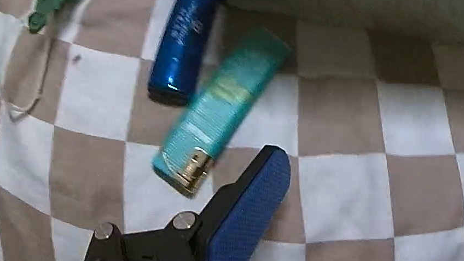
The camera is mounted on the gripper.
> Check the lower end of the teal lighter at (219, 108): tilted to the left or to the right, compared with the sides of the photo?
left
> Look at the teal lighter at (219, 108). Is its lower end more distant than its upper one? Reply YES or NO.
NO
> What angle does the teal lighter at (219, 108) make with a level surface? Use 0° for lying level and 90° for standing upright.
5°
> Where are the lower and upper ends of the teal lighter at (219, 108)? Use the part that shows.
(171, 185) and (273, 34)
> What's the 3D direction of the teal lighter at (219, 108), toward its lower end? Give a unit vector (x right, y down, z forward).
x=-0.54, y=0.80, z=-0.25
